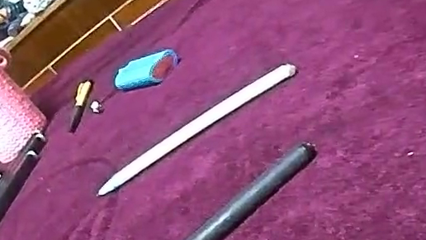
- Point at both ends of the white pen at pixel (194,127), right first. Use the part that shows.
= (294,65) and (98,194)
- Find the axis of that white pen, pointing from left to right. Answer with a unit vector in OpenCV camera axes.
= [0.83, -0.53, -0.19]
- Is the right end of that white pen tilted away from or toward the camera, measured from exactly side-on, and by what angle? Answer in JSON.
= {"direction": "toward", "degrees": 14}
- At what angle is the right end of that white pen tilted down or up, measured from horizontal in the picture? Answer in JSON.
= {"direction": "up", "degrees": 33}
